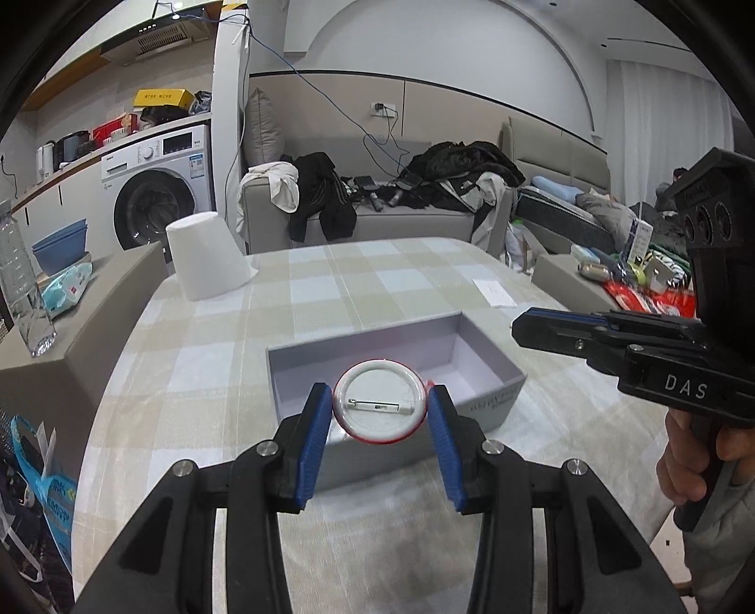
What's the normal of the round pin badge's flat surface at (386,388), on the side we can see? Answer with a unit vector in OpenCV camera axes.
(-0.02, -0.70, -0.72)
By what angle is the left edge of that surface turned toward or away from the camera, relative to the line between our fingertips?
Away by 2°.
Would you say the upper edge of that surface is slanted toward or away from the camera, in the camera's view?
Away.
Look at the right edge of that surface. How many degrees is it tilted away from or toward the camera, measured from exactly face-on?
0°.
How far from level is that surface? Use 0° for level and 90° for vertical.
15°.
